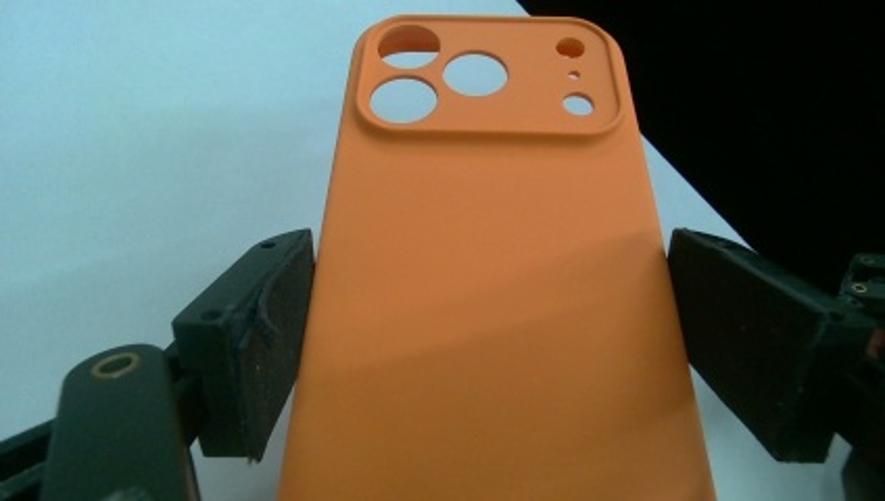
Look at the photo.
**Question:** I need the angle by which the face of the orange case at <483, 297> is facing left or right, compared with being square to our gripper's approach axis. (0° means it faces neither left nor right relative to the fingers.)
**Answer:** right by 1 degree

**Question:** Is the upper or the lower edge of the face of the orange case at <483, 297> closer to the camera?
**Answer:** lower

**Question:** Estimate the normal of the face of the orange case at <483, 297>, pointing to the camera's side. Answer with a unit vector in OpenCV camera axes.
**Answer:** x=0.01, y=-0.39, z=-0.92

